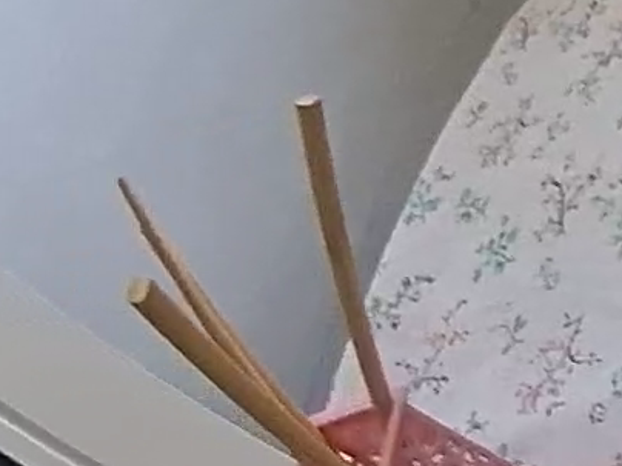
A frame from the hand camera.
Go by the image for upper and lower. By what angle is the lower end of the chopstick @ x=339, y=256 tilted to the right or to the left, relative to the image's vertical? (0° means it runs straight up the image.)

to the right by 14 degrees

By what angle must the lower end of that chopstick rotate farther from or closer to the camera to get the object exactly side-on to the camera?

turn it closer to the camera by 30 degrees

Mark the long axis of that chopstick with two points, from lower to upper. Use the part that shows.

x=385, y=413 and x=306, y=96

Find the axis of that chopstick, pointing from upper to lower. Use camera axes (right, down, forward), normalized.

[0.26, 0.85, 0.47]

